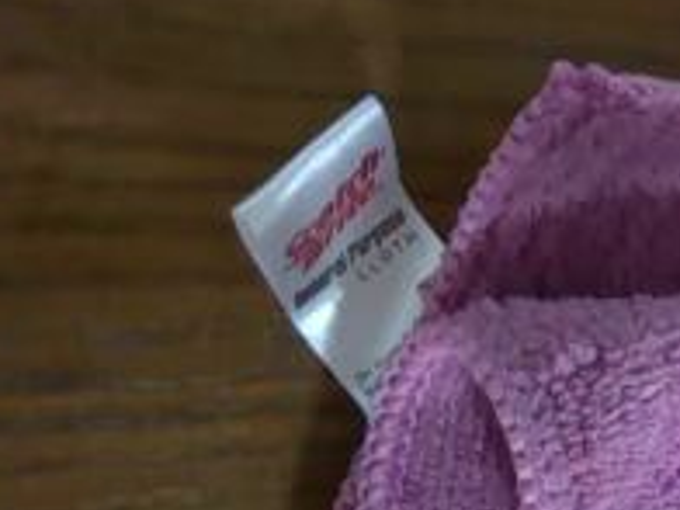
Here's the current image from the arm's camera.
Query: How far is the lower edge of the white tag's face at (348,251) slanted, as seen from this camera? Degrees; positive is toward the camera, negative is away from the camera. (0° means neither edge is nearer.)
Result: -1
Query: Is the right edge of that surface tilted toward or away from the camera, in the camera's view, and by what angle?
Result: 11 deg away
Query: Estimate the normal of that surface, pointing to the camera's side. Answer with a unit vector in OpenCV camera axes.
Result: x=0.19, y=0.02, z=-0.98
